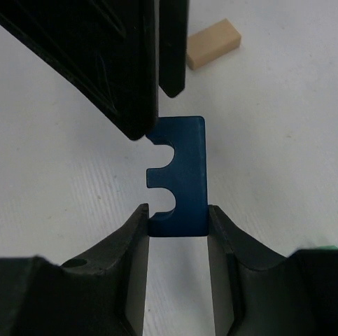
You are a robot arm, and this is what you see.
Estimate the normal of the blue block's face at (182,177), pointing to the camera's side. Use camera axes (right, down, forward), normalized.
(-0.16, -0.08, -0.98)
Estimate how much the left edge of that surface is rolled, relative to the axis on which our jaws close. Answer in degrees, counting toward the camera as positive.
-6
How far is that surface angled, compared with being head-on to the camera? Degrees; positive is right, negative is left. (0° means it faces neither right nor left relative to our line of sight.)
-6
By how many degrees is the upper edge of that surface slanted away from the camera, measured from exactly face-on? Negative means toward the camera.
3
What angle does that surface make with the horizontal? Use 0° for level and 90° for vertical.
16°.
